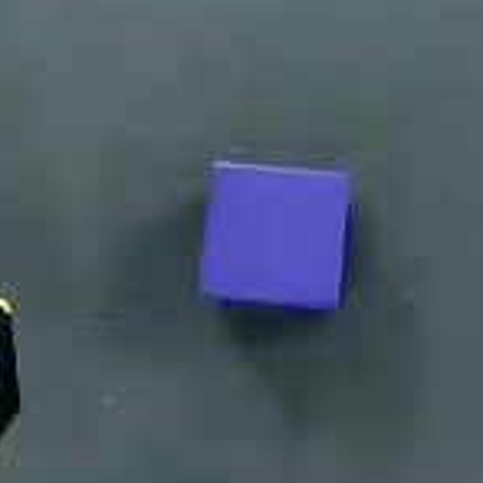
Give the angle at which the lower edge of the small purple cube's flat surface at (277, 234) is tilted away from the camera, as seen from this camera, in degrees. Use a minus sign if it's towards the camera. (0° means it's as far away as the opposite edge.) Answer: -8
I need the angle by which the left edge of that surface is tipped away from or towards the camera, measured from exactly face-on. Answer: 4° away from the camera
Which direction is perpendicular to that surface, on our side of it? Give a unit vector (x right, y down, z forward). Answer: (-0.12, -0.13, -0.99)
